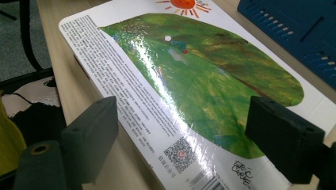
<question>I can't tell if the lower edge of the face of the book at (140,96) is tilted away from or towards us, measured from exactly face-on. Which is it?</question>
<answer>towards us</answer>
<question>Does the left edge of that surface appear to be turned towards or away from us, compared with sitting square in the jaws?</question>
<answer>towards us</answer>
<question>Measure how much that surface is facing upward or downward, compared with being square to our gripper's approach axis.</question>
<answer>44° upward</answer>
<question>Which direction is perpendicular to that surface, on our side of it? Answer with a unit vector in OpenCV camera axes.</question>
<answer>(0.18, -0.45, -0.88)</answer>
